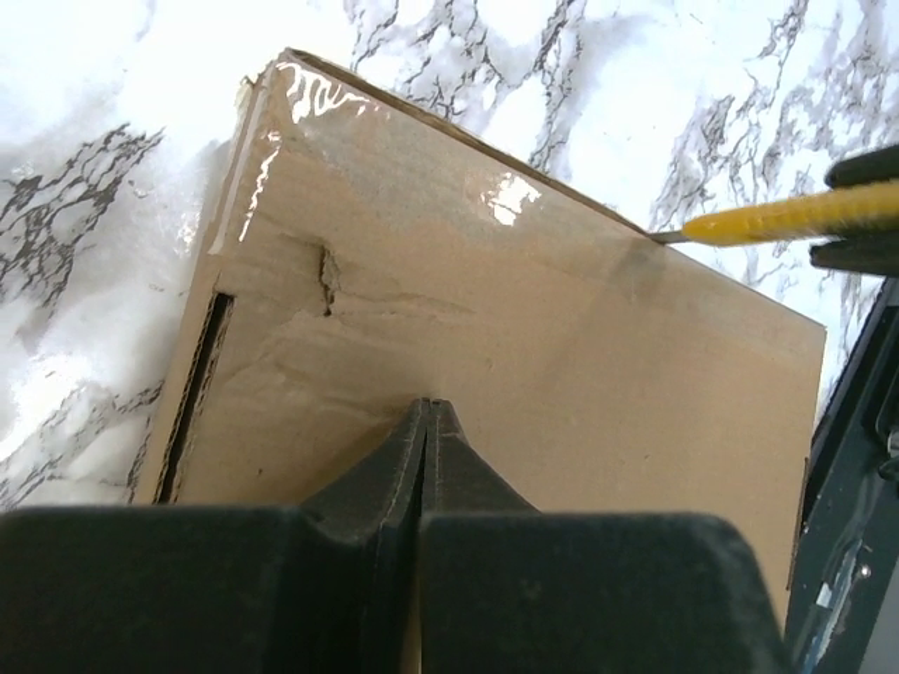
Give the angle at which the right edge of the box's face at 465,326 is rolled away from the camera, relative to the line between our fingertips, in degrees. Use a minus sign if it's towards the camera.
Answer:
28
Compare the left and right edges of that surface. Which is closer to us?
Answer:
the left edge
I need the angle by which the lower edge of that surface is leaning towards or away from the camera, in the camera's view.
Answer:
0 deg
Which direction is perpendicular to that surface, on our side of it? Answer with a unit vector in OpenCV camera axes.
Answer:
[0.46, 0.02, -0.89]
